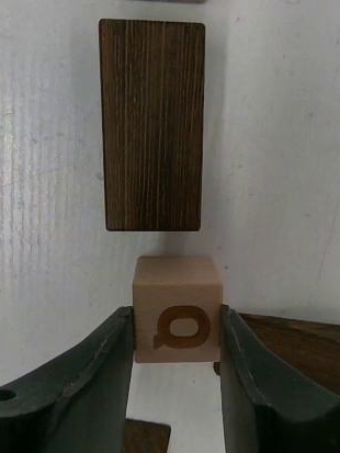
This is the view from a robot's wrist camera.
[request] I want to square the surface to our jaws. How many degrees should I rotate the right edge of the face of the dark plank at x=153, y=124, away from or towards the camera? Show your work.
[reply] Normal (right, down, forward): x=0.02, y=0.20, z=-0.98
Line between the fingertips: x=1.00, y=0.01, z=-0.06
Result: Turn it 5° towards the camera.
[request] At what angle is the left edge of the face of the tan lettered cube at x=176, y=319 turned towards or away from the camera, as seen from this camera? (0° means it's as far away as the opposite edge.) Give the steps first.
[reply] Normal (right, down, forward): x=0.04, y=0.19, z=-0.98
Result: 4° towards.
